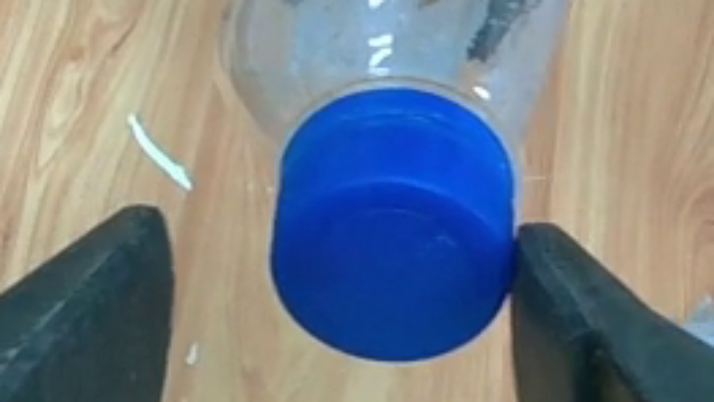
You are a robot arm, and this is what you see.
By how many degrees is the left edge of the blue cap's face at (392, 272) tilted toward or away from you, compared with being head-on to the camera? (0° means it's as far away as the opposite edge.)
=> Away by 2°
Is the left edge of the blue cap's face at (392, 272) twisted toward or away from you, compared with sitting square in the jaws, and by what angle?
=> Away by 2°
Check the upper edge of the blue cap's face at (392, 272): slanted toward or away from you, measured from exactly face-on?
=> Toward
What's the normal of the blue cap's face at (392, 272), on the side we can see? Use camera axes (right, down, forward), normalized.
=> (-0.05, 0.54, -0.84)
